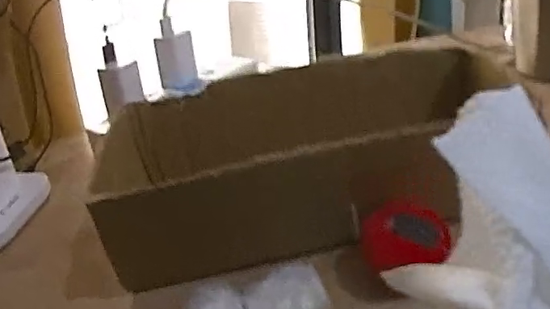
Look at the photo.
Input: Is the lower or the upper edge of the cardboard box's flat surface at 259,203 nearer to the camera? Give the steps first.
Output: Normal (right, down, forward): x=0.07, y=0.57, z=-0.82
Result: upper
